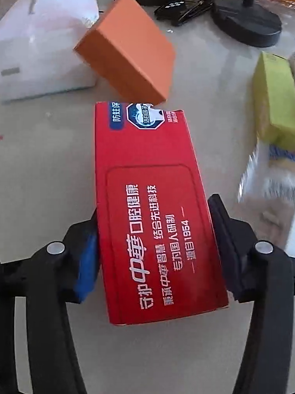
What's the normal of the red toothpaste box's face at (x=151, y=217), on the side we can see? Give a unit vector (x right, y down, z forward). (0.10, -0.31, -0.94)
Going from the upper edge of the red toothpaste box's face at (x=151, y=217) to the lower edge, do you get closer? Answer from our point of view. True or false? True.
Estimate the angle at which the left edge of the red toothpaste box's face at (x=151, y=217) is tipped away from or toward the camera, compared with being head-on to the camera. 7° toward the camera.
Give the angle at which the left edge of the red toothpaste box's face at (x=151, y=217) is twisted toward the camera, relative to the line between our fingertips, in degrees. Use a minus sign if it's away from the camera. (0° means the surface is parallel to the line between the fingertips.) 7
